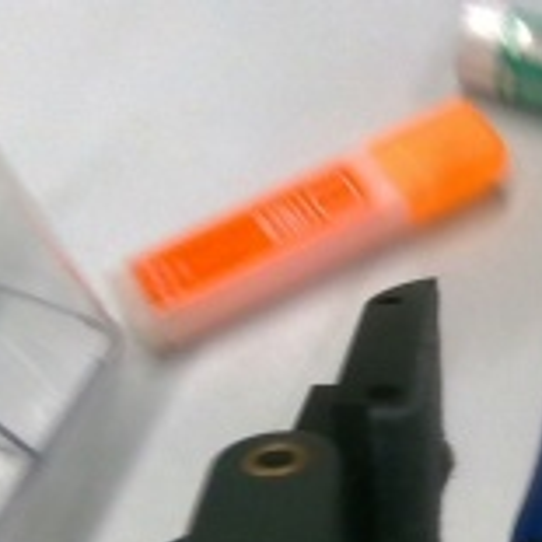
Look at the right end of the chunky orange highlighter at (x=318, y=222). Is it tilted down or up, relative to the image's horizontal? up
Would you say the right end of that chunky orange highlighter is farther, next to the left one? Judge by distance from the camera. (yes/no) yes
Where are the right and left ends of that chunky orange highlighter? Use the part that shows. (x=501, y=134) and (x=129, y=315)
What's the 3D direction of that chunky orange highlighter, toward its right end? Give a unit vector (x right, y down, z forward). [0.88, -0.46, 0.12]
